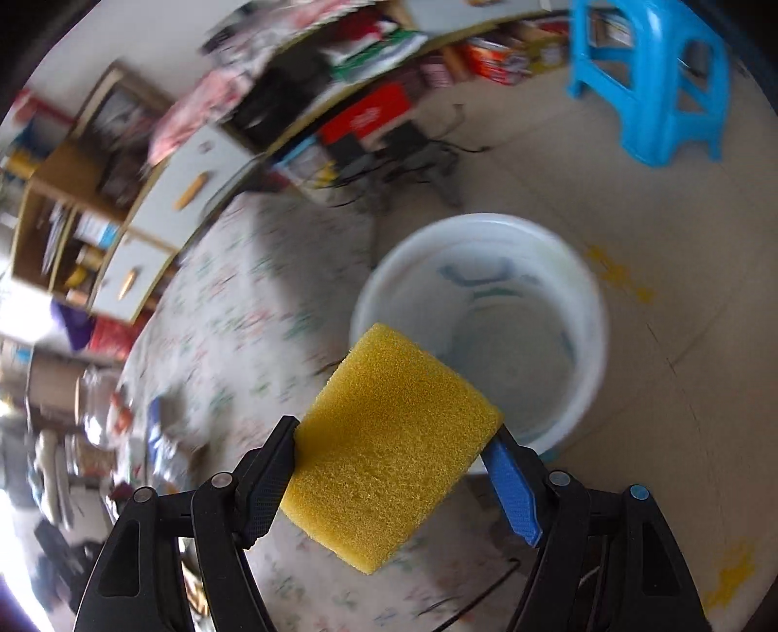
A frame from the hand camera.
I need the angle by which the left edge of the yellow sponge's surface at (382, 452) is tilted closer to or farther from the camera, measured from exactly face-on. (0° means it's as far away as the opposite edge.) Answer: farther by 6°
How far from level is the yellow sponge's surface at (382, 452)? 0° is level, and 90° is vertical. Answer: 20°
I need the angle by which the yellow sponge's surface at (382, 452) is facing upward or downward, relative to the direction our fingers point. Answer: up by 31°
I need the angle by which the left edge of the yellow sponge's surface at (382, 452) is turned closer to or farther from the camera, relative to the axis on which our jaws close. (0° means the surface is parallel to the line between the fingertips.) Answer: farther by 5°
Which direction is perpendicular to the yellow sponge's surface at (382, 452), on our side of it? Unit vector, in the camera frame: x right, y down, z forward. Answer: x=-0.09, y=-0.36, z=-0.93
